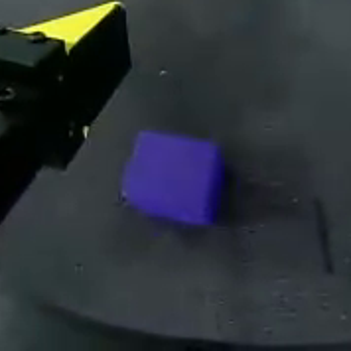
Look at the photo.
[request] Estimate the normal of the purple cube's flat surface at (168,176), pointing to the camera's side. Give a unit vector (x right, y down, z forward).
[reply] [-0.17, -0.26, -0.95]
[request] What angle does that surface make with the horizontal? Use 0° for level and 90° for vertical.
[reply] 2 degrees
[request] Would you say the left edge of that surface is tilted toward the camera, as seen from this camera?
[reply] Nope
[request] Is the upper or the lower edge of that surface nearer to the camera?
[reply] Lower
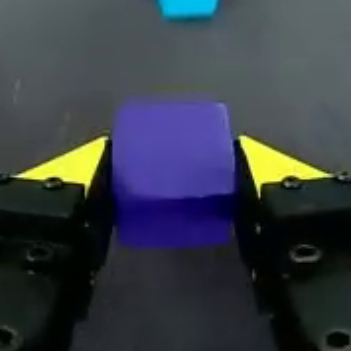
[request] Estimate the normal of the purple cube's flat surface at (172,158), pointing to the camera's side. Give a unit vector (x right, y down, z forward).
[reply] [0.07, -0.42, -0.91]
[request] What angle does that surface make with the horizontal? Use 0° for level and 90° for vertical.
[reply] 9 degrees
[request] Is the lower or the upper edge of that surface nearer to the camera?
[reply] Lower
